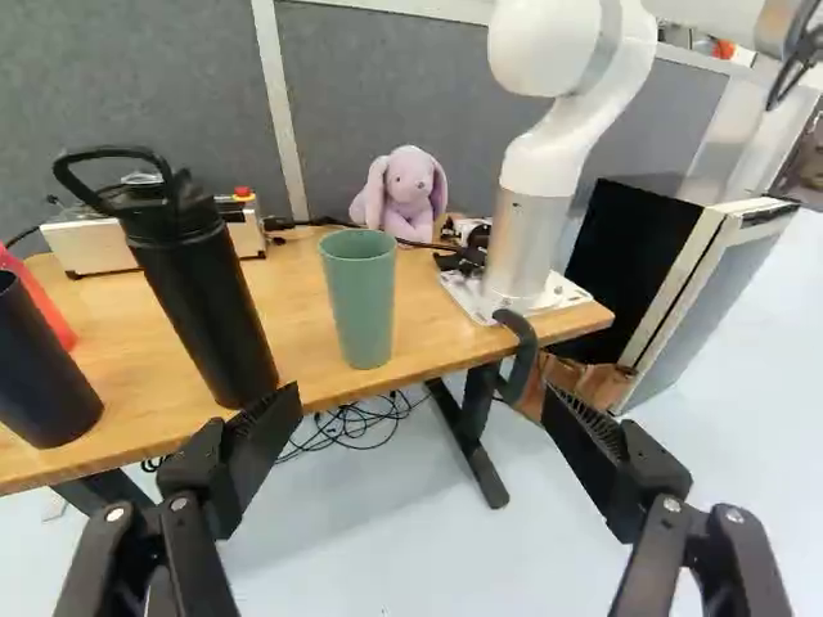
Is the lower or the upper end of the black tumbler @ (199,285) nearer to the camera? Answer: the upper end
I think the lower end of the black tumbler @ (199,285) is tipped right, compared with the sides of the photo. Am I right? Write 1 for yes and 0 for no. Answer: 1
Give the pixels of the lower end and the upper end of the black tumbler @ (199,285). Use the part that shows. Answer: (256,400) and (131,141)
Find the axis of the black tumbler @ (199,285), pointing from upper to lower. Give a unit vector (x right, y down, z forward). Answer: [-0.02, 0.79, 0.61]
